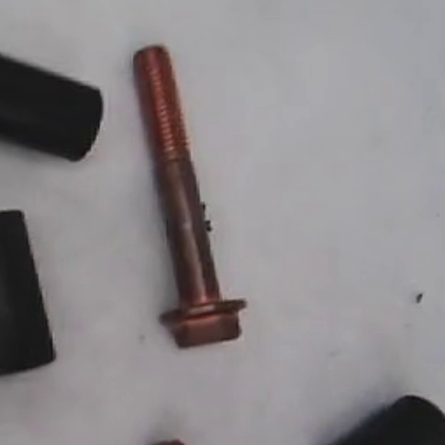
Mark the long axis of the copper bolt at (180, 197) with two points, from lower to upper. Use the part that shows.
(209, 344) and (149, 45)
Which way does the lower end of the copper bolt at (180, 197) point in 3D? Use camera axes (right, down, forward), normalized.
x=0.20, y=0.96, z=-0.18
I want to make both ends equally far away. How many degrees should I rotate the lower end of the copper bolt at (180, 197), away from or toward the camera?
Turn it away from the camera by 13 deg.
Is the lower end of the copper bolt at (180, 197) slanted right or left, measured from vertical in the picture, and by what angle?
Right by 11 deg.
